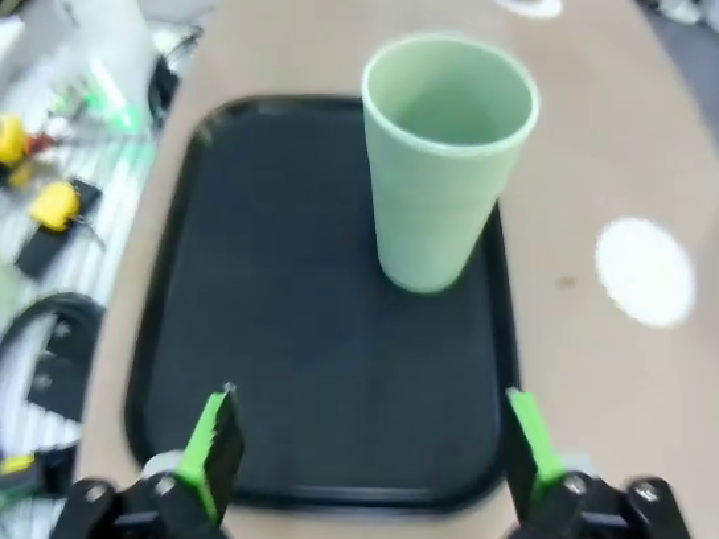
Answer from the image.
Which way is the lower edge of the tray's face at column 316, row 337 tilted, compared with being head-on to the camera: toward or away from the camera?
Toward
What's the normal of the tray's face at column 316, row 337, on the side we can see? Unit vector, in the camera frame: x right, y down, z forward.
(-0.01, -0.47, -0.88)
